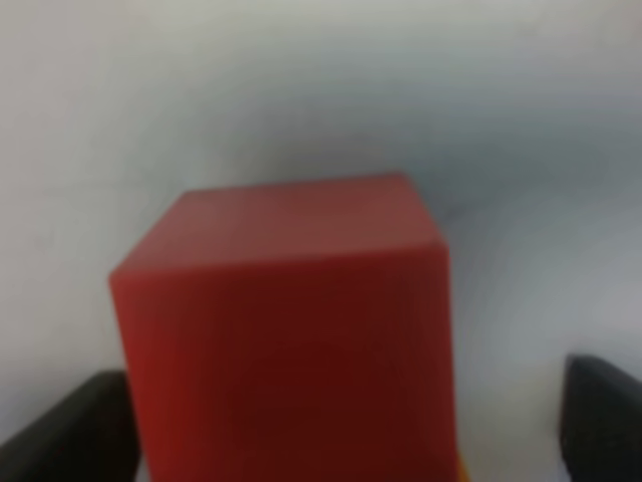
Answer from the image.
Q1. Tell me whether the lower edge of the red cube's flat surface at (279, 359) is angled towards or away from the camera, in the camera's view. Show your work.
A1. Normal (right, down, forward): [0.05, 0.32, -0.95]
Result: Away

